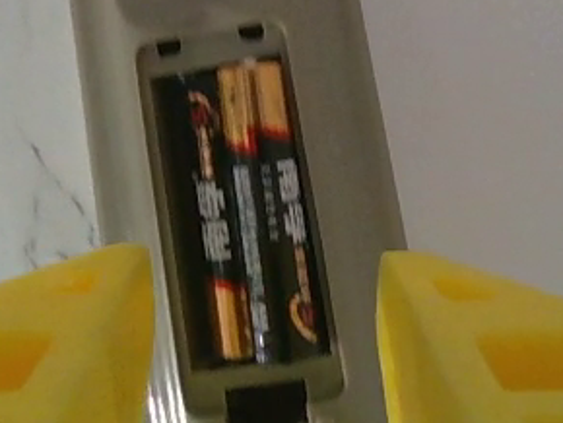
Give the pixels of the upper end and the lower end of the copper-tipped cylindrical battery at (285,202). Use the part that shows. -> (264,60) and (309,358)
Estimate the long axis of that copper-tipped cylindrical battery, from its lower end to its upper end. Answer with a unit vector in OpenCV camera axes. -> (-0.15, -0.98, -0.16)
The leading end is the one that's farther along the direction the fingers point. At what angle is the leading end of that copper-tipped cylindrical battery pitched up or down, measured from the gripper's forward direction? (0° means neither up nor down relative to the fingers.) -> 59° up
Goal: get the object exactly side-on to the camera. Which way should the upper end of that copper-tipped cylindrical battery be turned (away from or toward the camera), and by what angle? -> Turn it 9° away from the camera
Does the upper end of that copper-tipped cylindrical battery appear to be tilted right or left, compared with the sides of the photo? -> Left
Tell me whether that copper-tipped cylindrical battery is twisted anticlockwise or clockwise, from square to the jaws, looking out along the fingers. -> Anticlockwise
